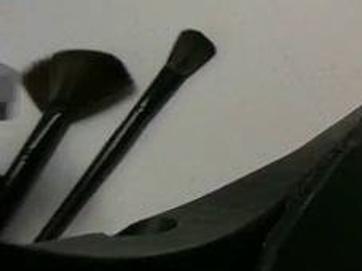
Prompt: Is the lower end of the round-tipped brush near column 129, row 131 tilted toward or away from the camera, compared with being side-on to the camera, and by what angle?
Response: 9 deg toward

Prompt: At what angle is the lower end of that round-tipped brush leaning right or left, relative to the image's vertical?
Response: 38 deg left

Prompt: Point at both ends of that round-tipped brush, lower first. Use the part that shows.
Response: column 41, row 243 and column 204, row 35

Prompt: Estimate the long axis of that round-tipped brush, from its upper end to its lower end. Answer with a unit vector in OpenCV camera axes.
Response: (-0.53, 0.83, -0.18)

